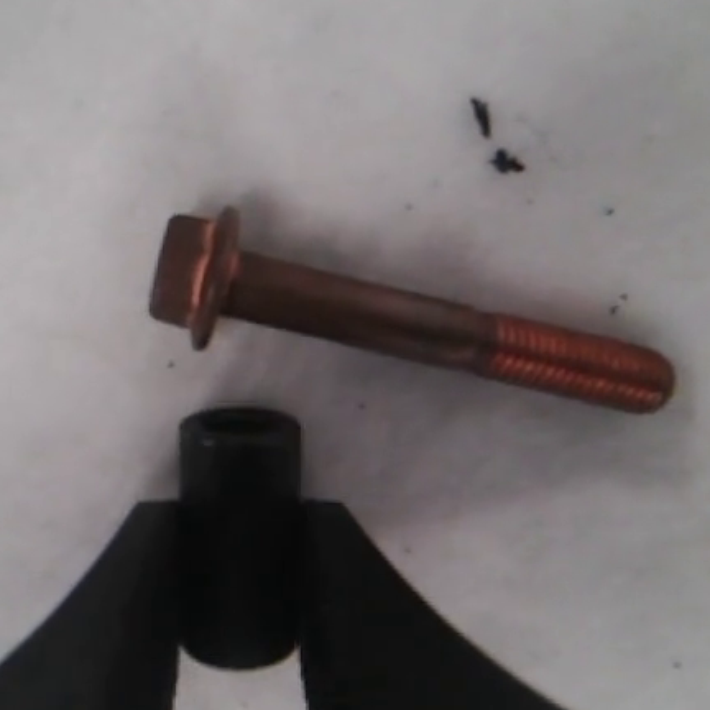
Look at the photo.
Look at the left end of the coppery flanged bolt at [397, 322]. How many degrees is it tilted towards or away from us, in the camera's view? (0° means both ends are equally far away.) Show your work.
Ends: left [156, 263]; right [674, 388]
Axis, right to left (right, down, forward): [-0.94, -0.23, -0.24]
Result: 18 degrees towards
